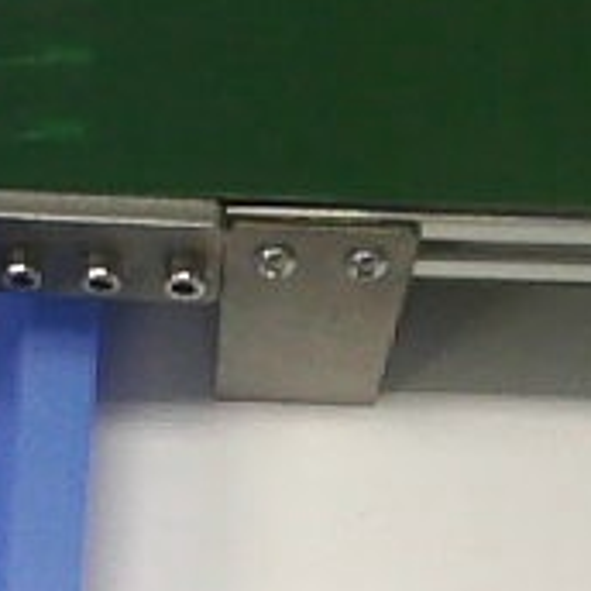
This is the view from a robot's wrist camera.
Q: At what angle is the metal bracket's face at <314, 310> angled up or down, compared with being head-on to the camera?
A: 61° down.
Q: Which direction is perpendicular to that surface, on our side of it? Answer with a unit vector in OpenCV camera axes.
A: x=0.02, y=0.87, z=-0.50
